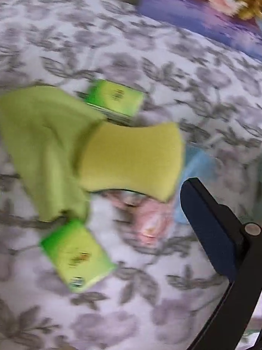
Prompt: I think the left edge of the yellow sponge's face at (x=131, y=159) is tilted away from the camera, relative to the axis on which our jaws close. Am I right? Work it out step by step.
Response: Normal (right, down, forward): (-0.31, -0.33, -0.89)
Line between the fingertips: (0.98, -0.02, 0.20)
Result: Yes.

